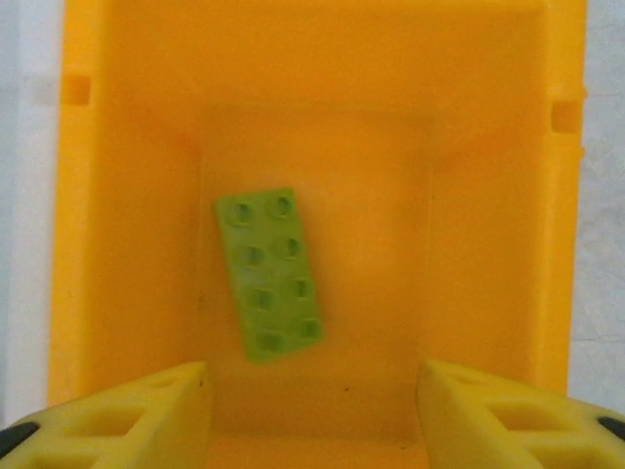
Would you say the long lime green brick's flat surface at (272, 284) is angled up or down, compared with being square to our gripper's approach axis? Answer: Up
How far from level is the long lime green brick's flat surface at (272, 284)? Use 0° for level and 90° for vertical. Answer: 6 degrees
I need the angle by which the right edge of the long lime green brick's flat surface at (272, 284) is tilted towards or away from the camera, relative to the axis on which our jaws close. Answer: 4 degrees away
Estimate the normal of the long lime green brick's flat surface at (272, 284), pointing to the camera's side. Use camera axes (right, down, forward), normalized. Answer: [0.07, -0.08, -0.99]
